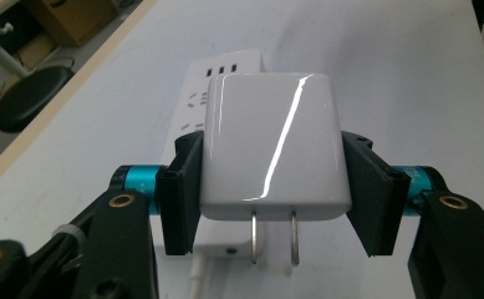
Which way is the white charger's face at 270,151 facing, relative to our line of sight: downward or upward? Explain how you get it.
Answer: Normal (right, down, forward): x=-0.07, y=-0.36, z=-0.93
Result: upward
